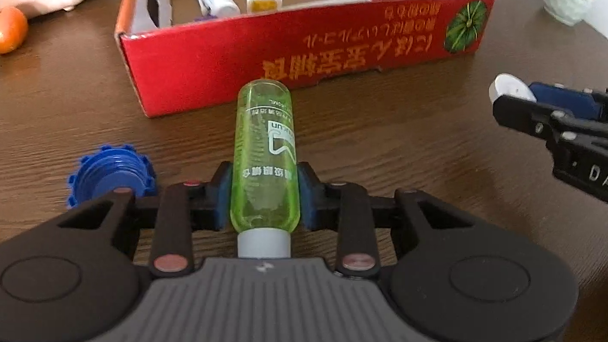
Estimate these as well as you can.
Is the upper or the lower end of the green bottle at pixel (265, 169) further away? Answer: The upper end.
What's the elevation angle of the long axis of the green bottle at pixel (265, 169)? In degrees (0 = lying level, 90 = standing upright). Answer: 6 deg.
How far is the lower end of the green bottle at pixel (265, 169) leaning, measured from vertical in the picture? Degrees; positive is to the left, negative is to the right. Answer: 0
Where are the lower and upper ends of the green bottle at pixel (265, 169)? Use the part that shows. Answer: (265, 257) and (265, 80)
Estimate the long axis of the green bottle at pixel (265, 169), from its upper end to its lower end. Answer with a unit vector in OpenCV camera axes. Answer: (0.07, 0.87, -0.48)
